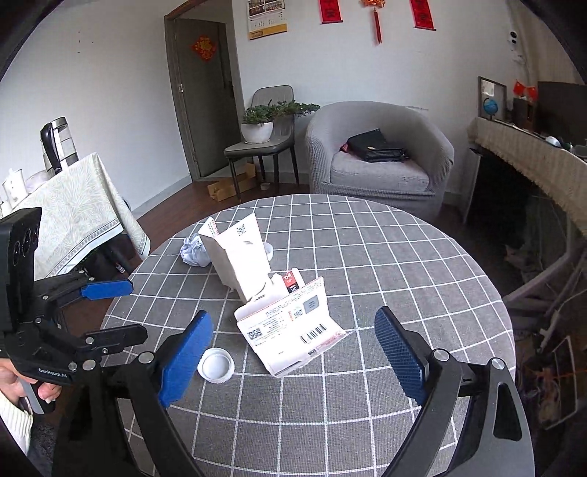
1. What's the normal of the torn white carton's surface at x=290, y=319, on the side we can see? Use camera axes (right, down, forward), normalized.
(0.48, 0.35, -0.80)
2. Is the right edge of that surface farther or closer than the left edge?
Farther.
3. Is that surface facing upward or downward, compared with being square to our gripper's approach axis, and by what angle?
Downward by 11 deg.
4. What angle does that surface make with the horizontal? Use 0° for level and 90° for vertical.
82 deg.
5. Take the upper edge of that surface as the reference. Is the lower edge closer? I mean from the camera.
No.
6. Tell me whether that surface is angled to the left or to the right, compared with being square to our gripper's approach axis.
To the right.
